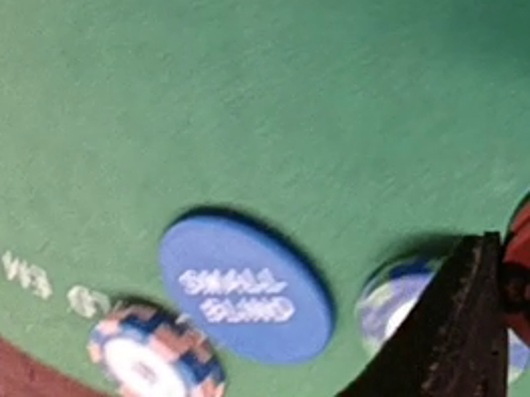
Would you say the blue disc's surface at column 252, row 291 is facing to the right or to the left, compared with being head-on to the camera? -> Left
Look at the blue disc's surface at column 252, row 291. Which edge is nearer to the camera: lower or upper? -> Upper
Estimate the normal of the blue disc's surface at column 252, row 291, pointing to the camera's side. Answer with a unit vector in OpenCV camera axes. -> [-0.42, 0.53, -0.73]
